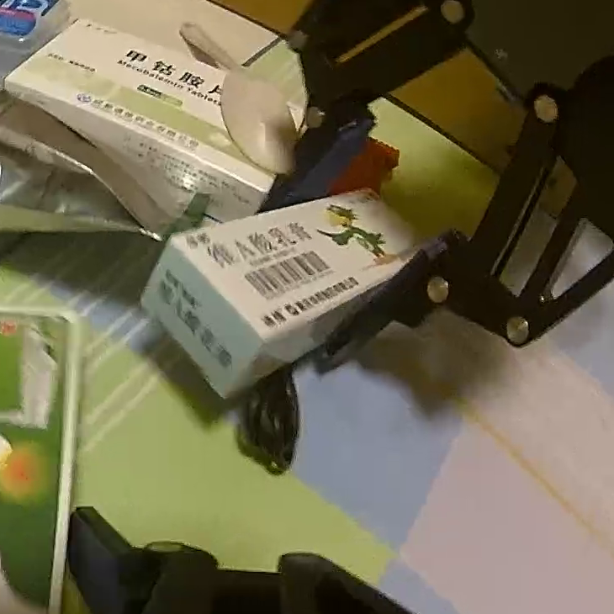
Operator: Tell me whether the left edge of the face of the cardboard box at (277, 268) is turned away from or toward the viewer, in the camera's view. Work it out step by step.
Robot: Normal (right, down, forward): x=0.51, y=-0.65, z=-0.57
Result: Toward the viewer
